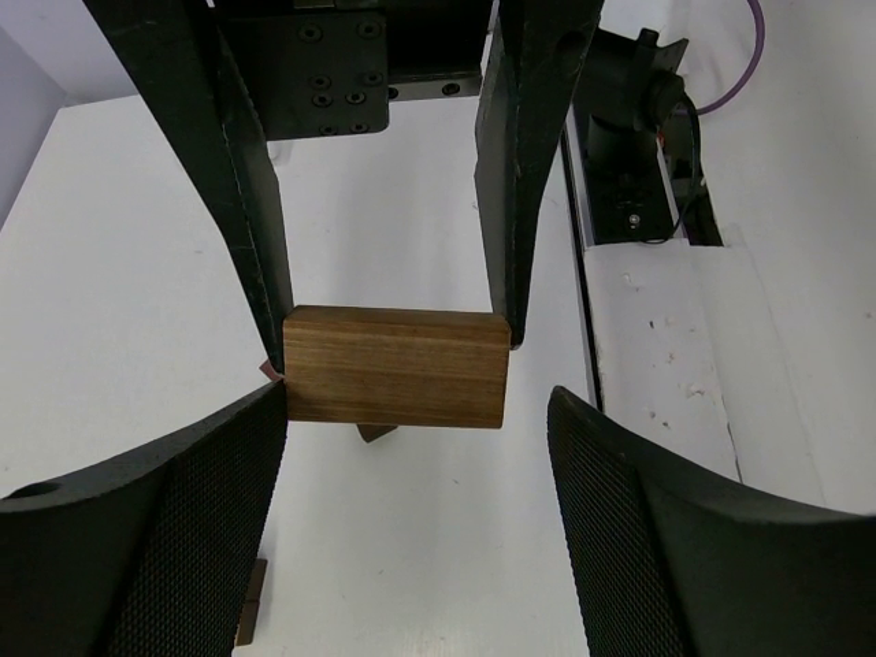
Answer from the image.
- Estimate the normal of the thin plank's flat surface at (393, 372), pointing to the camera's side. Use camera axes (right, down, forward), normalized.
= x=0.00, y=0.31, z=-0.95
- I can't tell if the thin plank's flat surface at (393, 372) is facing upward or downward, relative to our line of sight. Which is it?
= down
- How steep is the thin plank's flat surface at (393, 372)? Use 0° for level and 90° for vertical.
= 46 deg
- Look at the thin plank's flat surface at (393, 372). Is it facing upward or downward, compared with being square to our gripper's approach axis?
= up
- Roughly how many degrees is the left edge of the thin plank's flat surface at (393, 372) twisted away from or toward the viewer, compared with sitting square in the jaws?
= 0 deg
